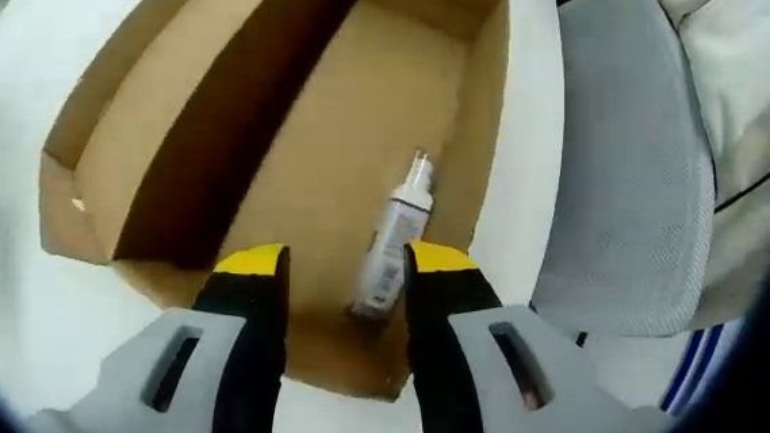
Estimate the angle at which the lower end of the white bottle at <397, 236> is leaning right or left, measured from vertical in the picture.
21° left

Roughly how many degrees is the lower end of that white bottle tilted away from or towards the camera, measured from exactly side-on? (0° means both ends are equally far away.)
8° towards the camera

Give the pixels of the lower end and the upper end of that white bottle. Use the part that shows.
<364, 316> and <425, 153>

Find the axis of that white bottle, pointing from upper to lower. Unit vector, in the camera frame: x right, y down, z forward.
(-0.34, 0.93, -0.17)

